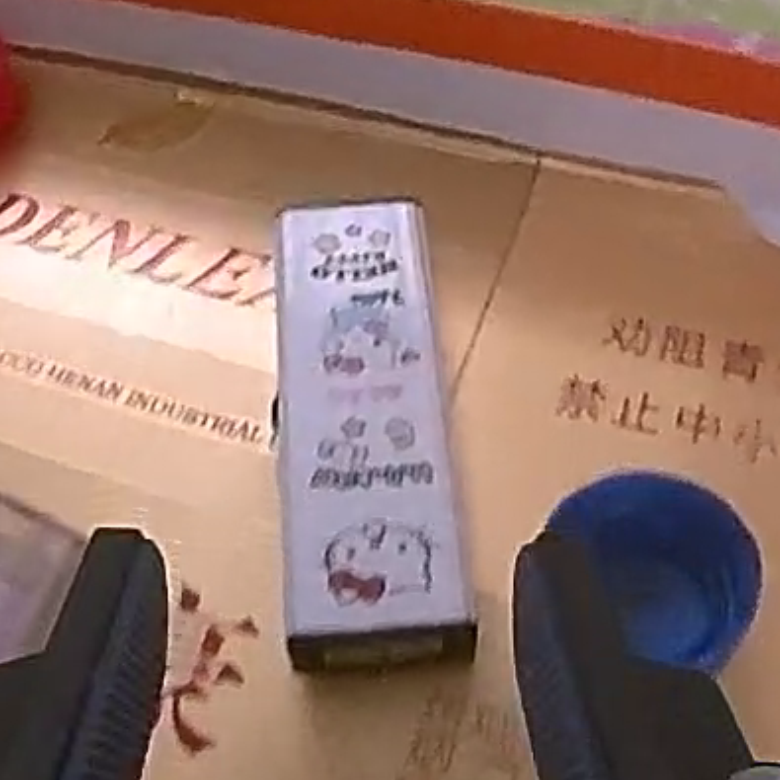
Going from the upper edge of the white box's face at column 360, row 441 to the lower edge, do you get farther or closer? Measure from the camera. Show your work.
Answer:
Normal (right, down, forward): x=-0.07, y=-0.59, z=-0.81
Result: closer
